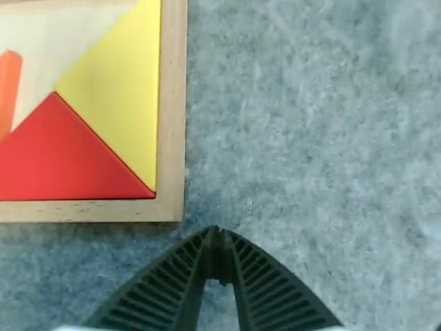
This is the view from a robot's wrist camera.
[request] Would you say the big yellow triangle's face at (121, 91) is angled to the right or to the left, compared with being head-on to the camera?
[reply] Left
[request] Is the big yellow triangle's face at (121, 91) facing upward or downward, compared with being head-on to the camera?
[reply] Up
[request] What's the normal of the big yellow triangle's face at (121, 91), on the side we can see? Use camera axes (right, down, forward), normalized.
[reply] [-0.14, -0.18, -0.97]
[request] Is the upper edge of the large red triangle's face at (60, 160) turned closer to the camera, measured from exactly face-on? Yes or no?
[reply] No
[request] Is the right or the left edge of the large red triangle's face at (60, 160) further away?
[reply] Left
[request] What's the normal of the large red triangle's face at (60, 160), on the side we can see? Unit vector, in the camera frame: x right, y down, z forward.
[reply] [-0.16, -0.17, -0.97]
